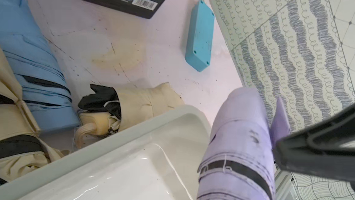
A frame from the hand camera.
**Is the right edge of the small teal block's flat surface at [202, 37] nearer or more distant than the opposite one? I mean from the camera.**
more distant

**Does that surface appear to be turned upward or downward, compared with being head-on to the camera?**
up

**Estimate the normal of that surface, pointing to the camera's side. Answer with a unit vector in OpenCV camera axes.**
(0.53, -0.41, -0.74)

